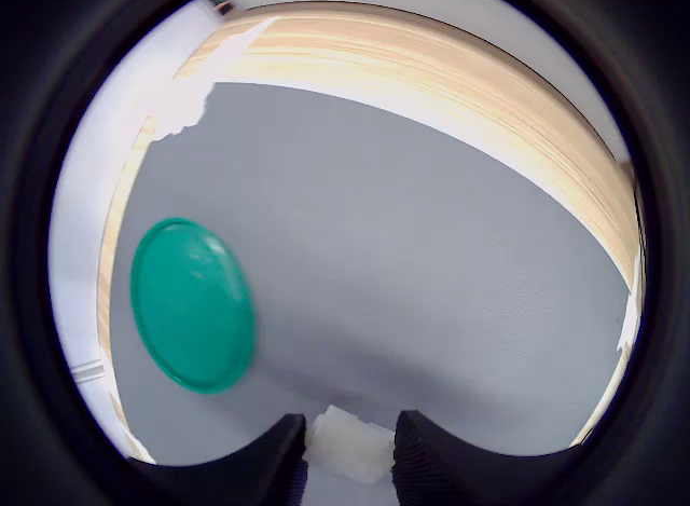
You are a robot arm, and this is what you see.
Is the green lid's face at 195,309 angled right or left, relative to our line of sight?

left

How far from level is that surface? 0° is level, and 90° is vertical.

0 degrees

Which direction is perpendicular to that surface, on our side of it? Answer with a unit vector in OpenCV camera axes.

x=-0.14, y=-0.04, z=-0.99

